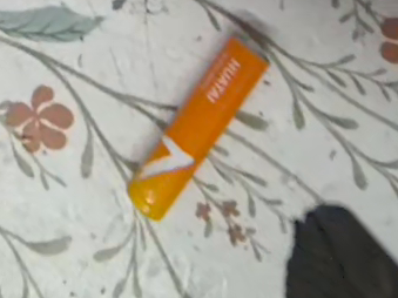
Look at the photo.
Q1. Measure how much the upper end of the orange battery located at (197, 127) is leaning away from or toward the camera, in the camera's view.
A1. toward the camera by 14°

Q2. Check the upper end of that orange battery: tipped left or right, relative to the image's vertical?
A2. right

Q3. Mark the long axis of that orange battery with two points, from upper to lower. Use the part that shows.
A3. (250, 45) and (142, 212)

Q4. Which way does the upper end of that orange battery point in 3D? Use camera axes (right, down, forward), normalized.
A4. (0.58, -0.77, -0.26)

